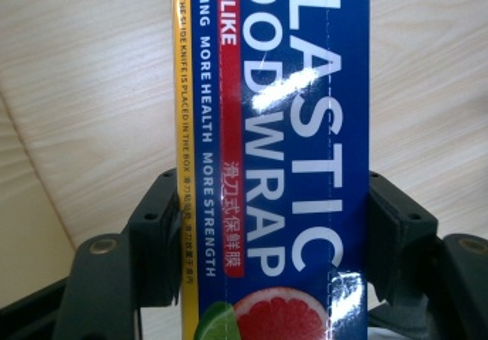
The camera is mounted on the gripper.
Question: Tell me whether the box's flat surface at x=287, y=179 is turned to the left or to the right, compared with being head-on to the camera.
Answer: to the right

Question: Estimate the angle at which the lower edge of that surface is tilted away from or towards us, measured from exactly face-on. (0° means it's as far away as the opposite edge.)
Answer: 2 degrees away from us

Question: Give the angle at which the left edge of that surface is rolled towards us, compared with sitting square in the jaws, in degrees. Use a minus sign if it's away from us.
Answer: 4

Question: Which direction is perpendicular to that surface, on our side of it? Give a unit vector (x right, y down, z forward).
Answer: x=0.09, y=0.00, z=-1.00

